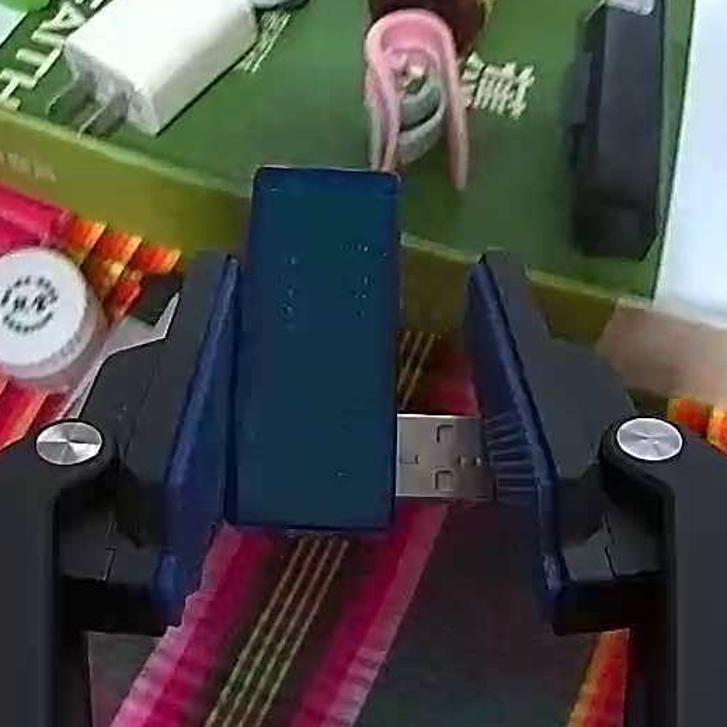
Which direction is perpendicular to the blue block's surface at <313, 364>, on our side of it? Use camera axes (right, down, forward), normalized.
x=0.01, y=-0.26, z=-0.97

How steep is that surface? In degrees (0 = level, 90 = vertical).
8 deg.

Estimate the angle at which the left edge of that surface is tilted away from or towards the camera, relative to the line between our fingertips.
1 deg away.

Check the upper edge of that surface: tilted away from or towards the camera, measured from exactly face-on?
Away.

